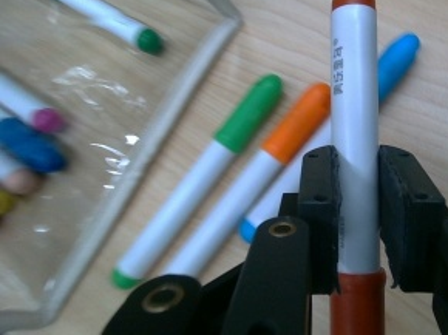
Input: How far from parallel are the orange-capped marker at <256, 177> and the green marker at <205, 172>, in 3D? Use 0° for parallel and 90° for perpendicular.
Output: 3°.
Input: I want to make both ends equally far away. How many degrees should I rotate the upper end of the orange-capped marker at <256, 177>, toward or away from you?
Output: Turn it 8° away from me.
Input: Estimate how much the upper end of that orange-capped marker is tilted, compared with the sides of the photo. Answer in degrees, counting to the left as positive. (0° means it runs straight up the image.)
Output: -39
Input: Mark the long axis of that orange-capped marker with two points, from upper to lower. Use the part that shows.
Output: <329, 87> and <174, 279>
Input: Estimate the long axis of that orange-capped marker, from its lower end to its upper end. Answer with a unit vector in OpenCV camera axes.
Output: (0.61, -0.78, -0.16)
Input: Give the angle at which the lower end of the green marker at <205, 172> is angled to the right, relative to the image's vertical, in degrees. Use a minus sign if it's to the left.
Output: -37
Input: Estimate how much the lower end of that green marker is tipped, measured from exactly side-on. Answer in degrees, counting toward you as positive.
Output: -11
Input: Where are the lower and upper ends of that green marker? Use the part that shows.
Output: <119, 287> and <278, 77>
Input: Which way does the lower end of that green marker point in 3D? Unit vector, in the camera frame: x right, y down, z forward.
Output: (-0.58, 0.81, 0.13)
